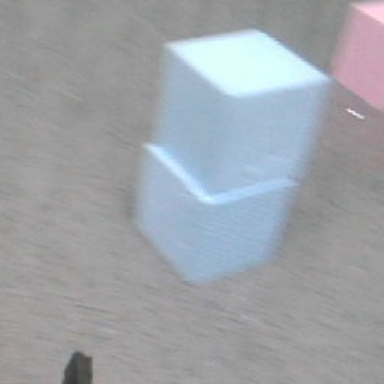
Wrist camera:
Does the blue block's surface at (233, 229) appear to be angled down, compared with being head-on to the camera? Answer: Yes.
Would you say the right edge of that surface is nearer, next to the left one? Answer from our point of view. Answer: No.
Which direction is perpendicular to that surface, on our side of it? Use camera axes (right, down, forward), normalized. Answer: (0.55, 0.54, -0.64)
